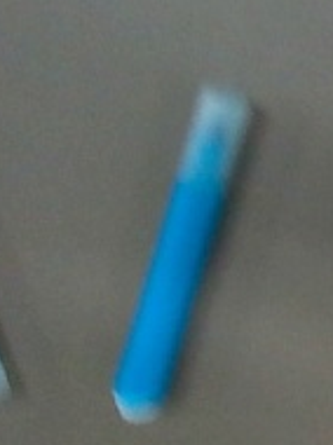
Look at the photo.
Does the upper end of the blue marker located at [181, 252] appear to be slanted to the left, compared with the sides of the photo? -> No
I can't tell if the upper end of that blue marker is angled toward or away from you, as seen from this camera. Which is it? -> Toward
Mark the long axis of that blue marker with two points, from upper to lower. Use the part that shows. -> [230, 90] and [130, 422]
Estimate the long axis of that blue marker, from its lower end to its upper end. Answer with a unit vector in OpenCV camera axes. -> [0.24, -0.90, -0.37]
